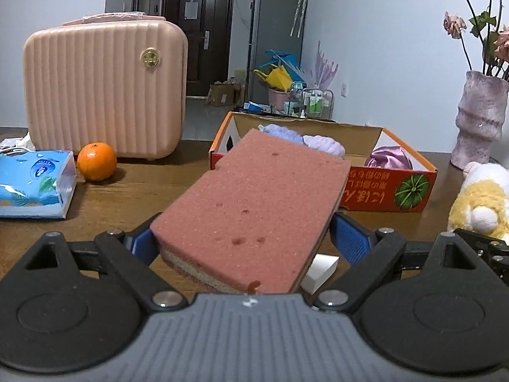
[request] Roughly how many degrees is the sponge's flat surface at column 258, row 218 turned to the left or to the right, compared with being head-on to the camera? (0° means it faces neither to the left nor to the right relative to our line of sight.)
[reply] 2° right
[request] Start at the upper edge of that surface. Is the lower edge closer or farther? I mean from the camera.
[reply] Closer
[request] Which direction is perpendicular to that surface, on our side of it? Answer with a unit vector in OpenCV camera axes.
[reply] x=0.02, y=-0.73, z=-0.68
